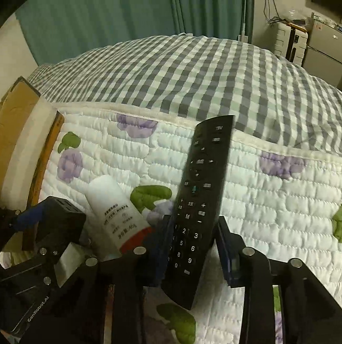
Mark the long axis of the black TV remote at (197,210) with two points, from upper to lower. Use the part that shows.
(214,111) and (177,307)

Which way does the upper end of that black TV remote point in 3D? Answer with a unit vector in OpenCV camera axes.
(0.22, -0.94, 0.25)

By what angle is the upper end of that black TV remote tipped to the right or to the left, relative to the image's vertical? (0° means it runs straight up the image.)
Right by 11°.

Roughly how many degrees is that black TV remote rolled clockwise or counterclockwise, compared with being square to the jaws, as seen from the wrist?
CW by 12°.

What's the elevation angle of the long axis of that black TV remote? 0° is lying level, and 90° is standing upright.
6°.

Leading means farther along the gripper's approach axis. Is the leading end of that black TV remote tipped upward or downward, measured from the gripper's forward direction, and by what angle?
Up by 61°.

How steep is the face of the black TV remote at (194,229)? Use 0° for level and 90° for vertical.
27°.

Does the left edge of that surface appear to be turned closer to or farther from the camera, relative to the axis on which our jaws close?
Farther.

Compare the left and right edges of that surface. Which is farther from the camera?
Left.

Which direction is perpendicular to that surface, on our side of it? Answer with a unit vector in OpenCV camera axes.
(-0.63, -0.34, -0.70)

